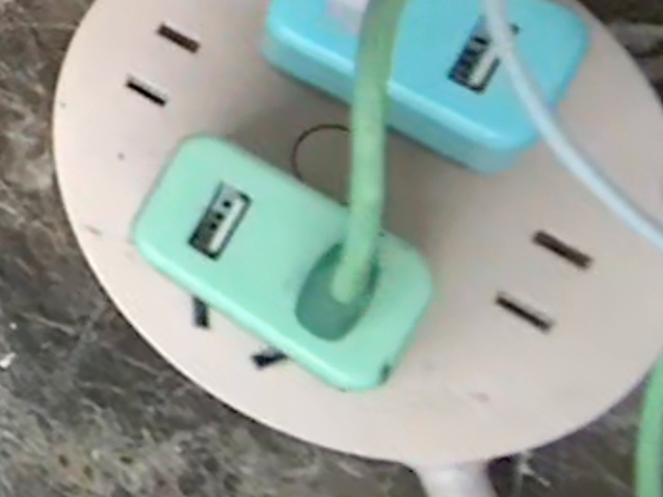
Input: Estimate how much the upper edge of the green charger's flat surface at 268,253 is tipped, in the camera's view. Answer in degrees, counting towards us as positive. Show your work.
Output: Normal (right, down, forward): x=0.02, y=-0.07, z=-1.00
Result: -4
